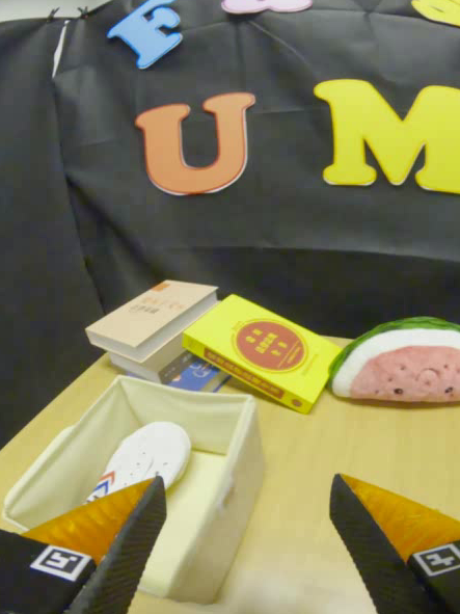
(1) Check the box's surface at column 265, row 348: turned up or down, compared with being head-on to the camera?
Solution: up
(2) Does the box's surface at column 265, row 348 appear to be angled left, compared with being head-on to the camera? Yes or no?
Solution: no
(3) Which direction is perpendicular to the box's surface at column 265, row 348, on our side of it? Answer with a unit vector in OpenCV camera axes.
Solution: (0.12, -0.75, -0.65)
